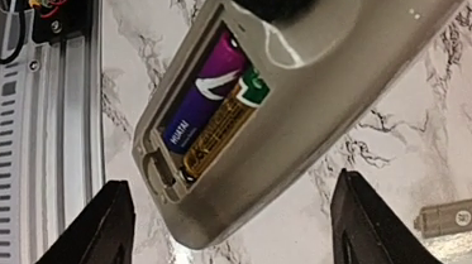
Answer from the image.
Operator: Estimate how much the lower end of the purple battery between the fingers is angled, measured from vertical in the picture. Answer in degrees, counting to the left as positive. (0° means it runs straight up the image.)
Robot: 32
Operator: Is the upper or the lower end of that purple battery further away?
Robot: the lower end
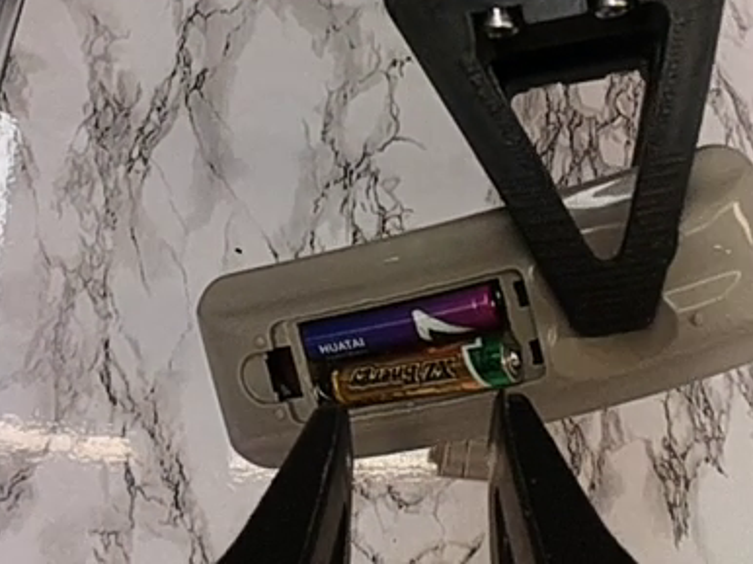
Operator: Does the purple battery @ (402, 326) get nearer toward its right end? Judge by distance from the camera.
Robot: yes
